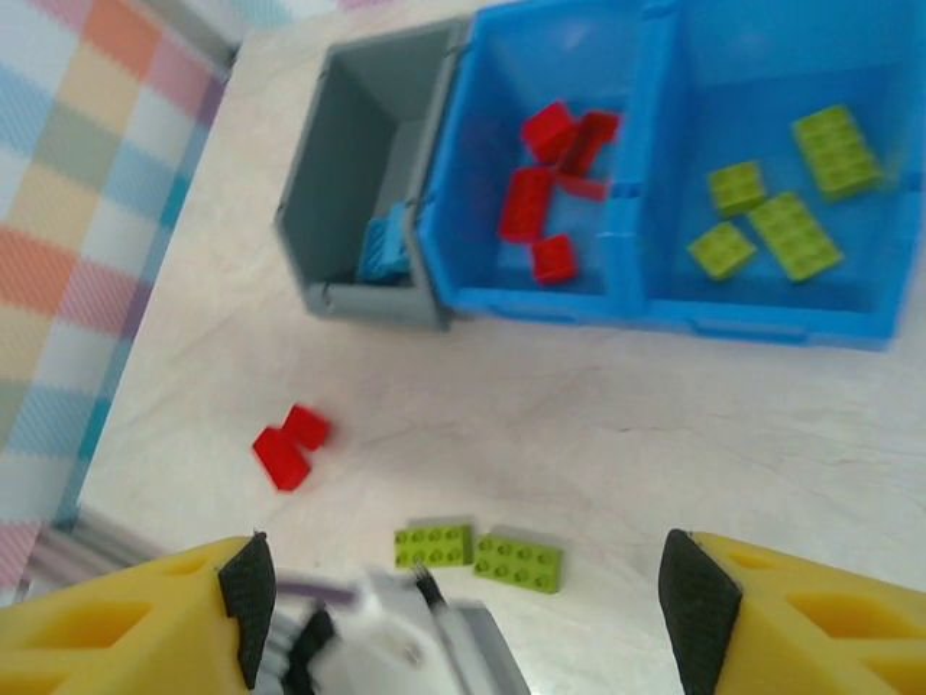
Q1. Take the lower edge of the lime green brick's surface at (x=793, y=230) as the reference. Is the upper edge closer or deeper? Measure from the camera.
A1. Deeper.

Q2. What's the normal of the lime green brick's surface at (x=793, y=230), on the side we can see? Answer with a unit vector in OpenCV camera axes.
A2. [-0.46, -0.25, -0.85]

